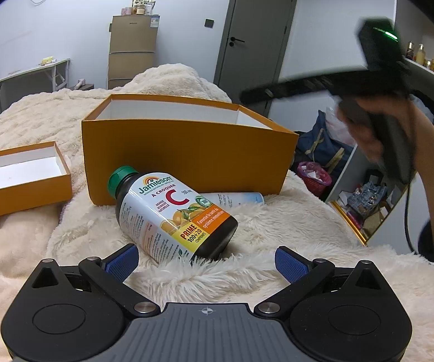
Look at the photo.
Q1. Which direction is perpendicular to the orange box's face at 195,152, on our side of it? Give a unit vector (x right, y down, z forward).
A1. [0.29, 0.54, -0.79]

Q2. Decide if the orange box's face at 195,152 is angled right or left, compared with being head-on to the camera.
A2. Right.

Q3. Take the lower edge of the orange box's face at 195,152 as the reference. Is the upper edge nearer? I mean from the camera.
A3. Yes.

